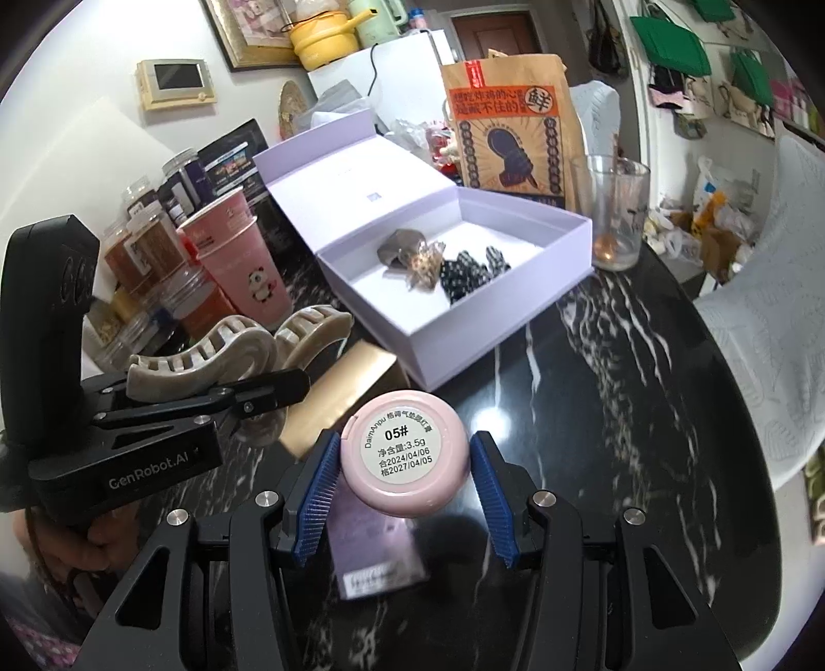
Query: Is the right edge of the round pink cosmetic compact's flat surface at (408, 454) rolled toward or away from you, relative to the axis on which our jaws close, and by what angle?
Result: 11° toward me
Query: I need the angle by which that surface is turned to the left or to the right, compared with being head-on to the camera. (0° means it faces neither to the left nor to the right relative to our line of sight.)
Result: 10° to the left
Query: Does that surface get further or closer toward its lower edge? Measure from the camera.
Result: closer
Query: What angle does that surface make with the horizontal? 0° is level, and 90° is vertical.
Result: 13°
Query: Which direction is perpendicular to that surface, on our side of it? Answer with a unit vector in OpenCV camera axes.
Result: [-0.16, -0.59, -0.79]
